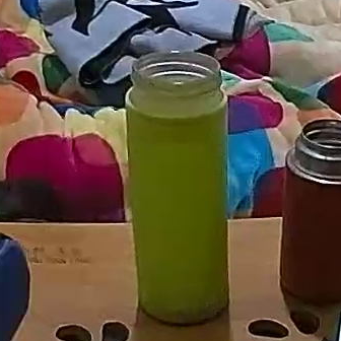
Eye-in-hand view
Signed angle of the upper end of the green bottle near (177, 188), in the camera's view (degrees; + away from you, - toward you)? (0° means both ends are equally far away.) -33
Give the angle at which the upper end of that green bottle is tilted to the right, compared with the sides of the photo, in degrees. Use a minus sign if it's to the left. -2
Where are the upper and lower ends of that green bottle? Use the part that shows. (174, 53) and (184, 323)
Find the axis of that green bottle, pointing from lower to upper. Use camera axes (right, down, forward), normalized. (-0.03, -0.87, -0.50)
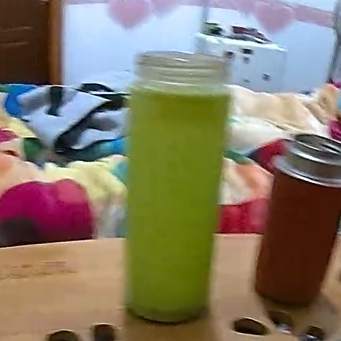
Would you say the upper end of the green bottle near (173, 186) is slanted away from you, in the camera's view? No
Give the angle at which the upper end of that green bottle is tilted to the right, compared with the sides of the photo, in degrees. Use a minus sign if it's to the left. 3
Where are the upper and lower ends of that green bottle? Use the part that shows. (181, 52) and (167, 321)
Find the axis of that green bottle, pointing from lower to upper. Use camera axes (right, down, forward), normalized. (0.04, -0.94, -0.35)
